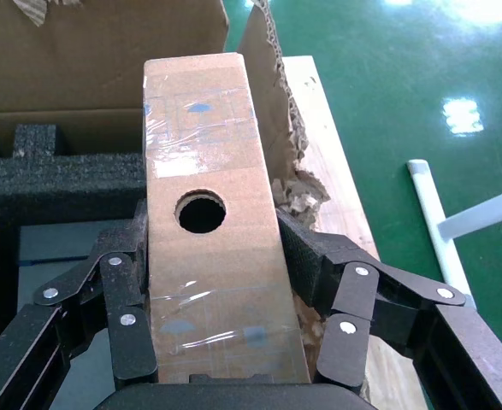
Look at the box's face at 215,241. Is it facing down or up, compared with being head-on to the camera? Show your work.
Normal (right, down, forward): [0.12, -0.41, -0.90]
Result: Up
